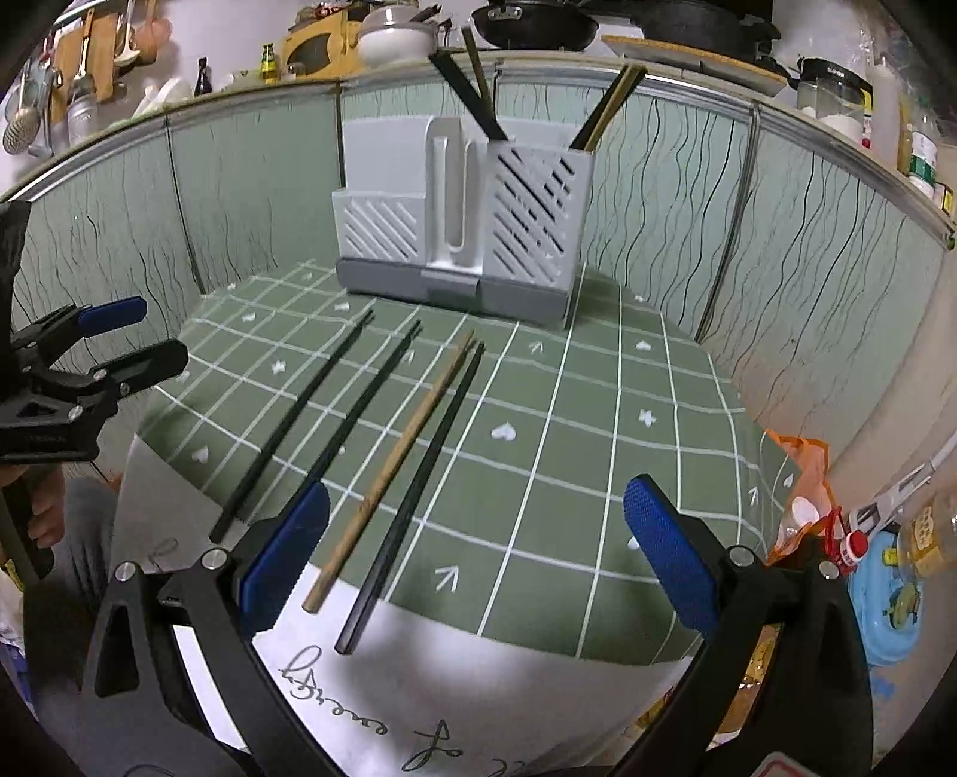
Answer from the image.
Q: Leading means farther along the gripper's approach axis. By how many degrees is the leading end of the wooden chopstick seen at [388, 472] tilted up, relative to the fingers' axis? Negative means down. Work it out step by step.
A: Ends: upper [474, 332]; lower [307, 612]
Axis, lower to upper (right, down, forward): (0.33, -0.65, 0.69)
Fingers: (-0.01, -0.27, 0.96)
Result: 28
